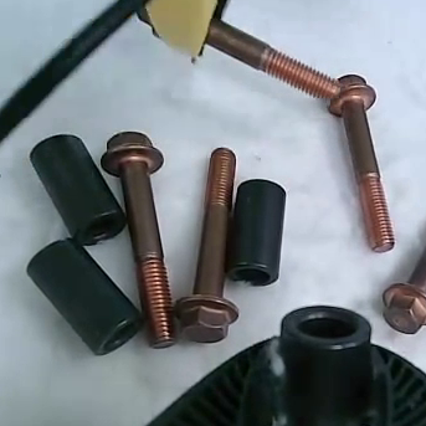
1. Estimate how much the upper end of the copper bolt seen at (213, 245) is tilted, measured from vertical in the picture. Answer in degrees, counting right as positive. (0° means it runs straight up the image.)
7
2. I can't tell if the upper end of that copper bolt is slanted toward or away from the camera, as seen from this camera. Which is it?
away
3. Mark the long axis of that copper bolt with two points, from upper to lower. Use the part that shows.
(224, 148) and (202, 342)
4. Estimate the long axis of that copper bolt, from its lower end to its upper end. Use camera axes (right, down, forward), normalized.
x=0.10, y=-0.80, z=0.59
